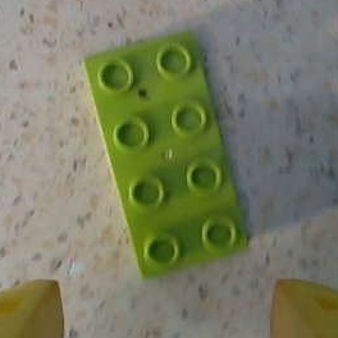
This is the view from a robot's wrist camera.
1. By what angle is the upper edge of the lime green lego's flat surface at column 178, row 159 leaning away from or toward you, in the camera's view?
toward by 4°
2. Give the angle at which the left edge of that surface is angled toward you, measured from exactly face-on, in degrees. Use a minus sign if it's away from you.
7
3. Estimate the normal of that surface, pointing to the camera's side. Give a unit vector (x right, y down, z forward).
[0.11, 0.08, -0.99]
